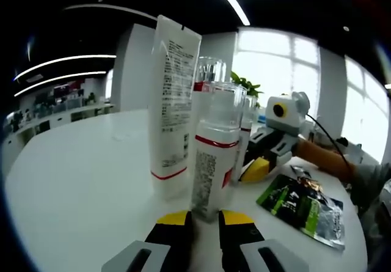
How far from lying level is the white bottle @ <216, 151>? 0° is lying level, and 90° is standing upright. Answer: 89 degrees
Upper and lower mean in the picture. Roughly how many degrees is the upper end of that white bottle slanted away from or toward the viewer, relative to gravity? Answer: 1 degree away from the viewer
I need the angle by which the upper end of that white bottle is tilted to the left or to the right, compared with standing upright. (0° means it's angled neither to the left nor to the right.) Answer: 0 degrees
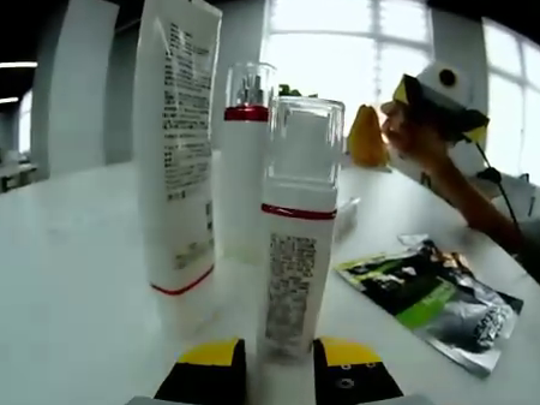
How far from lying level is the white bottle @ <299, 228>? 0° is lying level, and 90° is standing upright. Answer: 86 degrees
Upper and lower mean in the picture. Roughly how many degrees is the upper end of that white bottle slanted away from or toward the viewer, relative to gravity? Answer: 4 degrees away from the viewer
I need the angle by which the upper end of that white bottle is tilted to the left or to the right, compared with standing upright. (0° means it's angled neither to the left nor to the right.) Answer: 2 degrees to the left
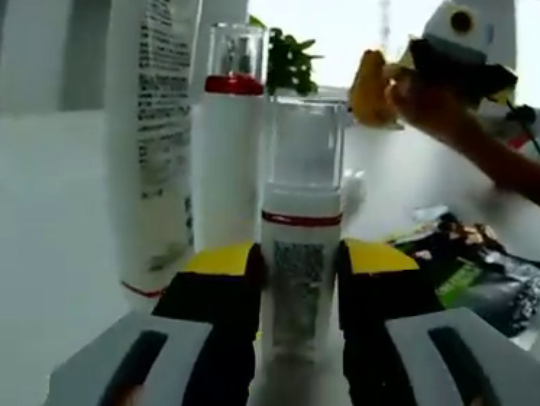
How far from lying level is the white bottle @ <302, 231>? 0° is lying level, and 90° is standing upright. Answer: 86 degrees
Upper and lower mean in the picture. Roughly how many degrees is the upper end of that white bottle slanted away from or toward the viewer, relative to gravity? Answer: 2 degrees away from the viewer
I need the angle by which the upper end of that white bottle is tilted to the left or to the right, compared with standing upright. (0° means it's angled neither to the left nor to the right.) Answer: 4 degrees to the left
